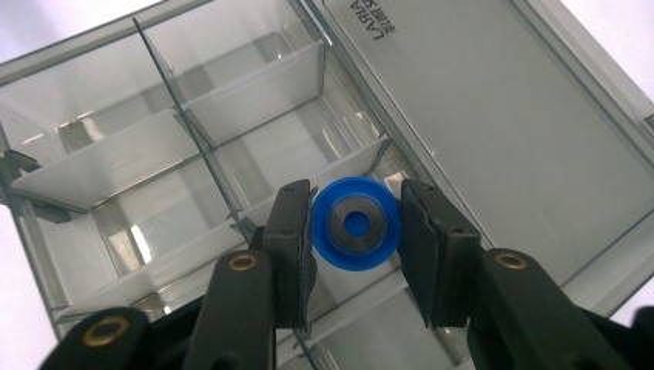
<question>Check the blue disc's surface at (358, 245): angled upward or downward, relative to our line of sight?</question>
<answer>down</answer>
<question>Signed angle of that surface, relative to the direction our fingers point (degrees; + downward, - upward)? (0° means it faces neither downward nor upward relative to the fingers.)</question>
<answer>-13</answer>
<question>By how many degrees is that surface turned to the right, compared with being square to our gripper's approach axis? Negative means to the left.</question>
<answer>-2</answer>
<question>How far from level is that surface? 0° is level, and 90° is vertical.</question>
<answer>20°</answer>
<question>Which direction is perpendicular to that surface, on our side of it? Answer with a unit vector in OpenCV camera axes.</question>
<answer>(-0.03, 0.08, -1.00)</answer>
